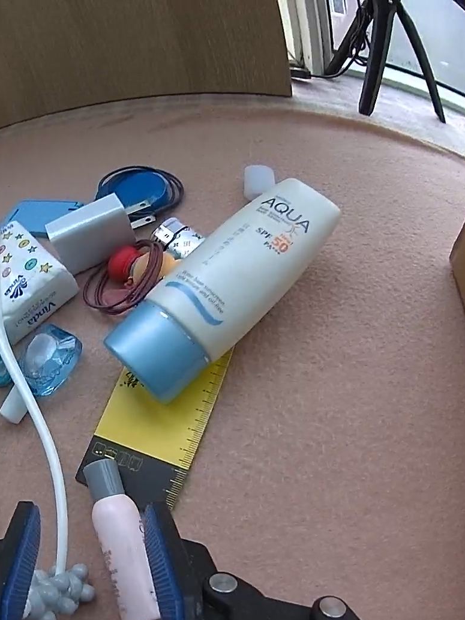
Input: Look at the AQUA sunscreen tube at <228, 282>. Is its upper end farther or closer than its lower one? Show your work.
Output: Ends: upper <319, 186>; lower <136, 379>
Axis, lower to upper (right, down, forward): (0.65, -0.69, 0.33)
Result: farther
